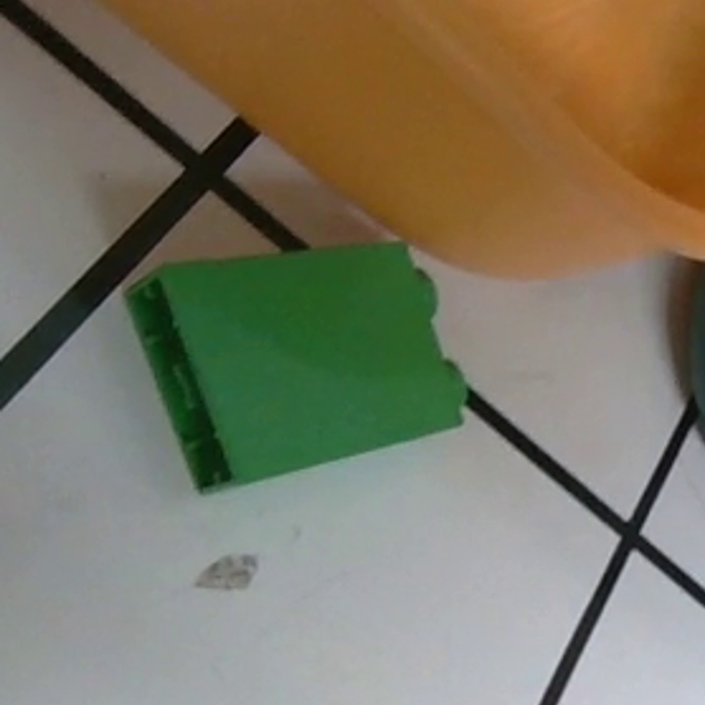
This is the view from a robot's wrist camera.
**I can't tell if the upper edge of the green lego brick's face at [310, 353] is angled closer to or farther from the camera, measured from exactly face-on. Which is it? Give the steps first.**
Normal (right, down, forward): [0.43, -0.21, -0.88]
Result: Farther.

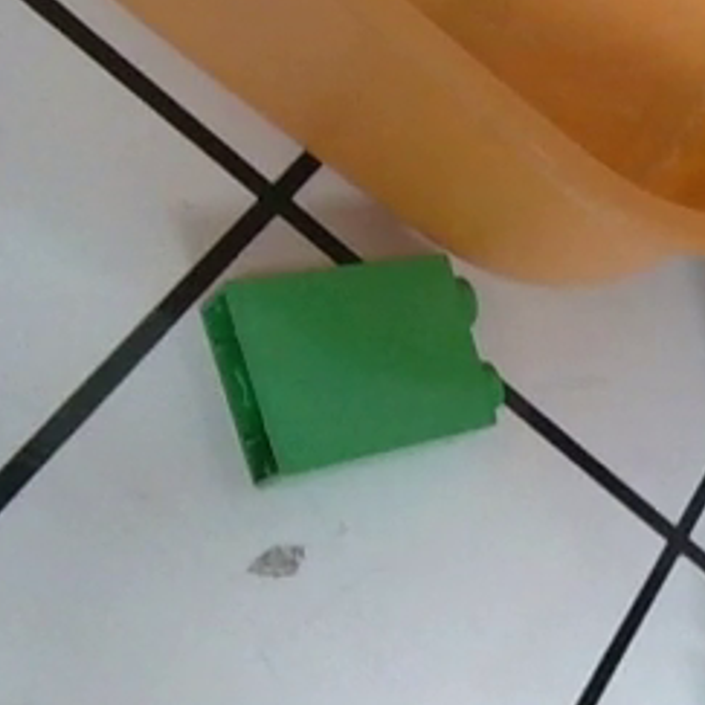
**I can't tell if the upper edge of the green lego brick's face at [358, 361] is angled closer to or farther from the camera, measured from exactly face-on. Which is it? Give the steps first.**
Normal (right, down, forward): [0.32, -0.23, -0.92]
Result: Farther.

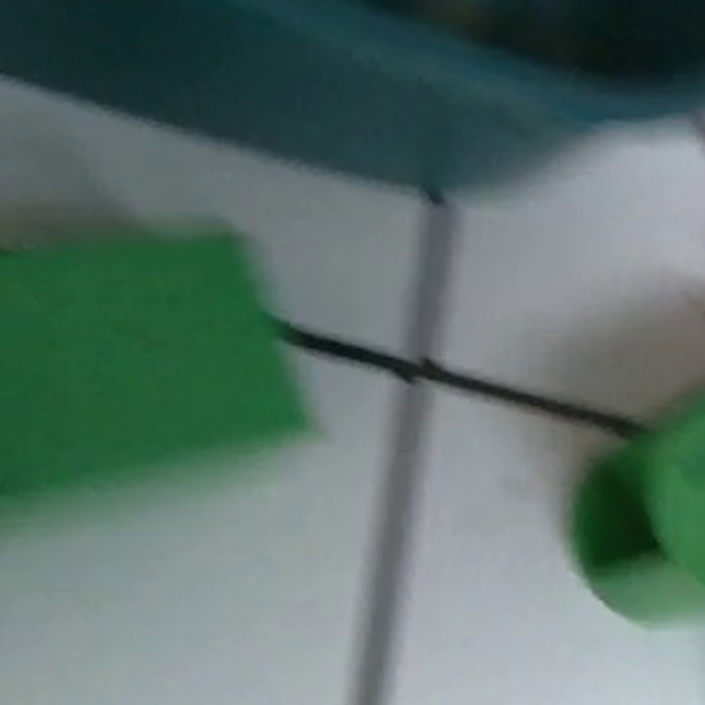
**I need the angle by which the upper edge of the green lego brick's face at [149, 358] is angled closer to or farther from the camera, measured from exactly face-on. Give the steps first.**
Normal (right, down, forward): [0.32, -0.30, -0.90]
Result: Farther by 18 degrees.

